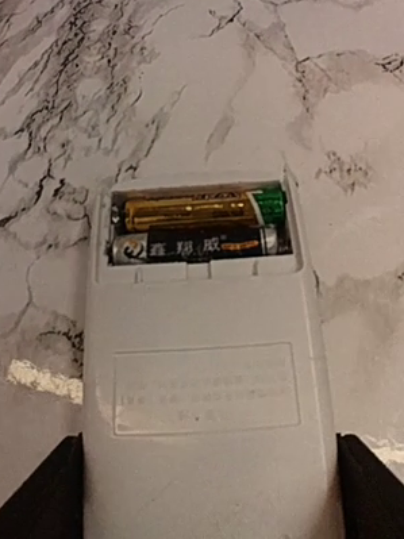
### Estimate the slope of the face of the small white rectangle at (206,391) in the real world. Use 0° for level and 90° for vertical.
2°

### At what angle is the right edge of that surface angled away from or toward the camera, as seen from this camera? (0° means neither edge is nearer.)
toward the camera by 3°

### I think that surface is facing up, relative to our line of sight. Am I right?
yes

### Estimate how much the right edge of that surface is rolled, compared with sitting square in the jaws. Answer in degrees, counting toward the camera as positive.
2

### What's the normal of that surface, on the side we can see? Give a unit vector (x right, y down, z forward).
(-0.07, -0.45, -0.89)

